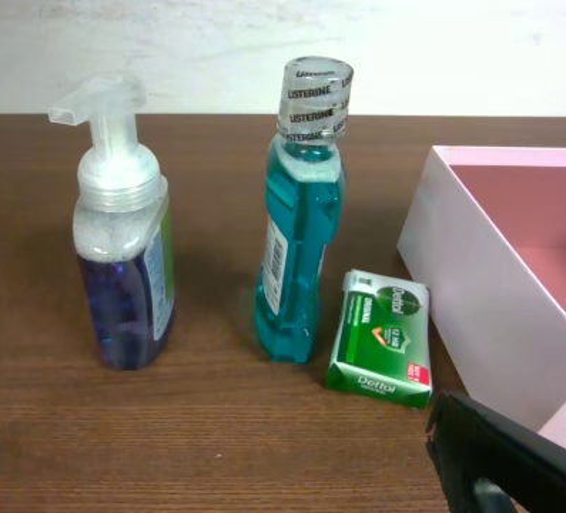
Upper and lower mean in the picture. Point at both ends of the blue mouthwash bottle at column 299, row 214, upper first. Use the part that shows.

column 321, row 57 and column 278, row 360

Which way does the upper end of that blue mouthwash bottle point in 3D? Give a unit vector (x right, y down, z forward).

[0.10, -0.84, -0.54]

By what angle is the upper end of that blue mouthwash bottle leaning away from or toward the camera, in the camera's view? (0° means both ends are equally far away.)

toward by 30 degrees

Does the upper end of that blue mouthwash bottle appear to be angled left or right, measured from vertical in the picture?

right

